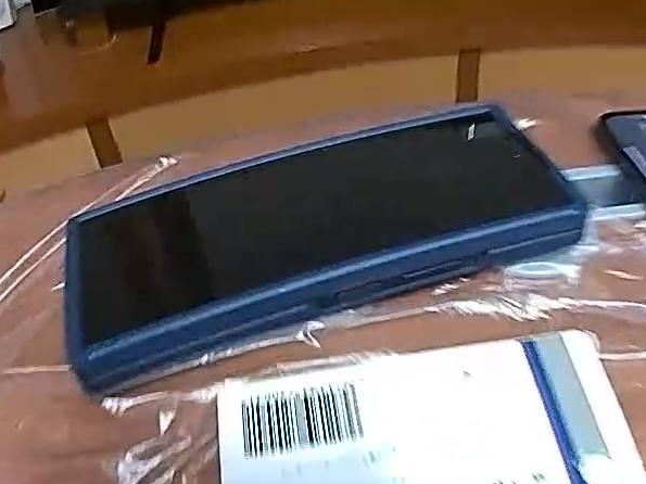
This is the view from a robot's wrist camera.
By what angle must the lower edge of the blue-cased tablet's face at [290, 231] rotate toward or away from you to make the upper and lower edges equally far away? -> turn it 49° away from me
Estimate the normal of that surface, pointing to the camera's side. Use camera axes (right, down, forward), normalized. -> (-0.10, -0.74, -0.67)
